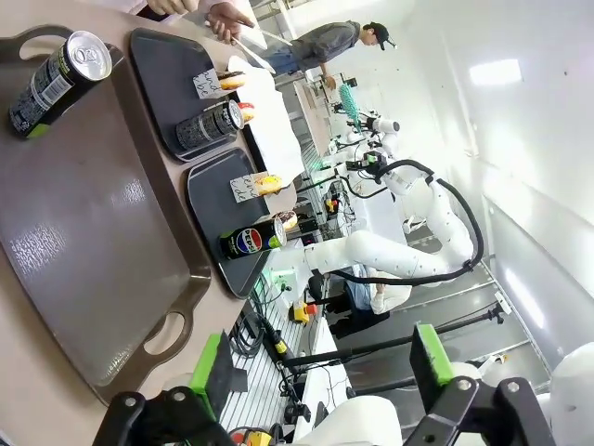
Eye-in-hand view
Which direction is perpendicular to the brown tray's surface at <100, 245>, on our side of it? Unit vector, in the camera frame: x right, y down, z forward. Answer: [0.93, -0.26, -0.26]
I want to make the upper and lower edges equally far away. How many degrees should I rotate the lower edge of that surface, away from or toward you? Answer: Turn it away from me by 17°.
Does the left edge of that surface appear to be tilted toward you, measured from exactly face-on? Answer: Yes.
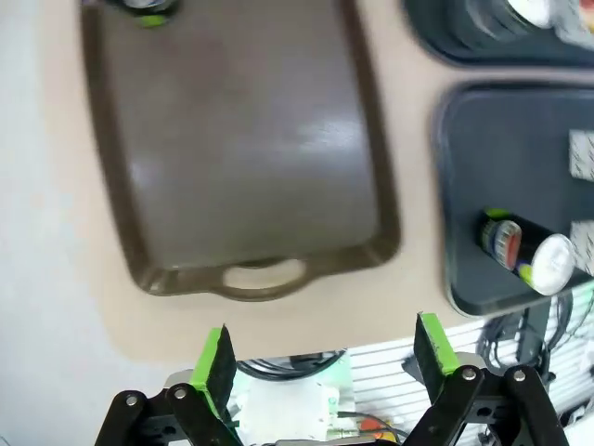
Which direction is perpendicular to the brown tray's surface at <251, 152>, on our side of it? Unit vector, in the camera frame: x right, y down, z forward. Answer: [-0.02, 0.27, -0.96]
